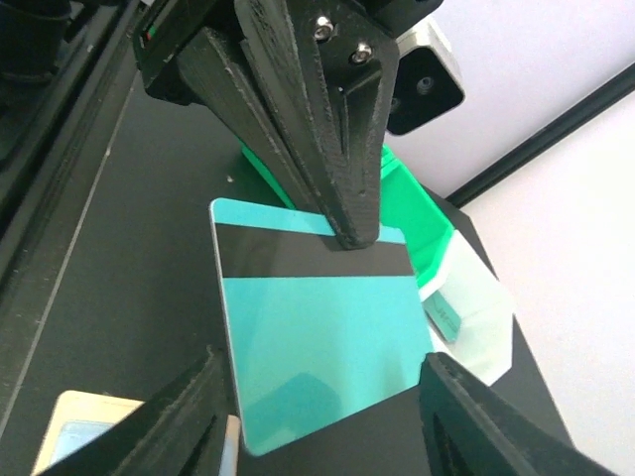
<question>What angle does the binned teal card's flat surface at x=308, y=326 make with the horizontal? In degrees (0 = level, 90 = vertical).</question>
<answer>13°</answer>
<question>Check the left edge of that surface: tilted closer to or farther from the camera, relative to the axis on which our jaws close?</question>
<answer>Closer</answer>
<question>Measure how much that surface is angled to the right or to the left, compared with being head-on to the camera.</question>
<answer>Right by 44°</answer>
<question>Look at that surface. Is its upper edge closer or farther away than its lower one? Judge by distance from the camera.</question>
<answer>Farther away</answer>
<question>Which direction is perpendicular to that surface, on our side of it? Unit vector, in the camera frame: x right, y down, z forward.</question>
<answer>[0.69, -0.34, -0.64]</answer>
